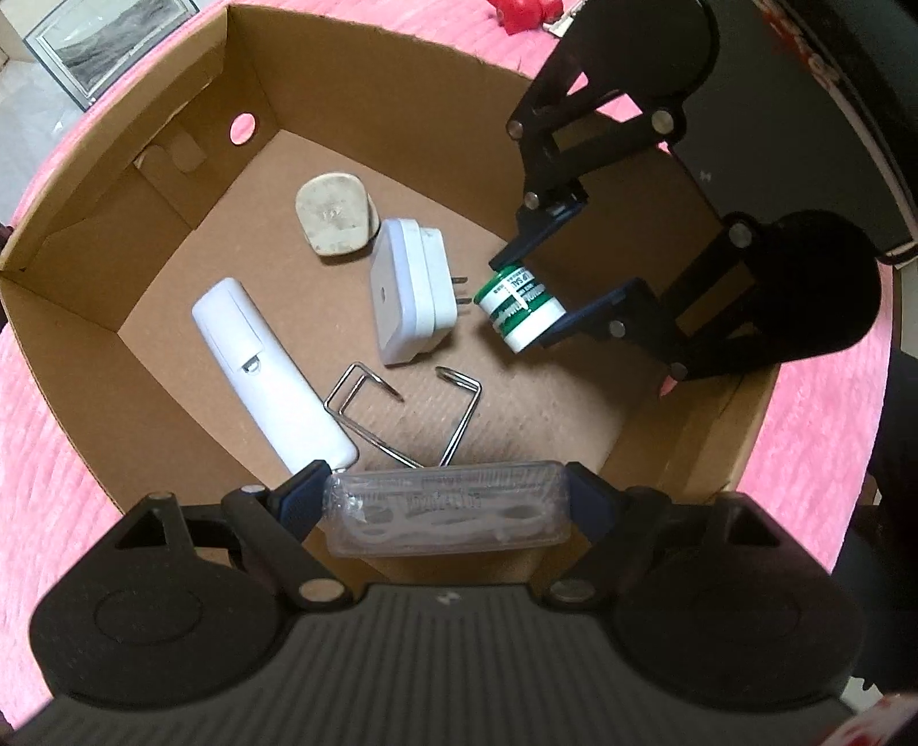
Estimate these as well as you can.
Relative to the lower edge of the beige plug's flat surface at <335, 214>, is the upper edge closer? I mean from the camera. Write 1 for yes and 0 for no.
1
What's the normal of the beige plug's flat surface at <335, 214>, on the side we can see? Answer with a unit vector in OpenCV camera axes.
(0.12, 0.52, -0.84)
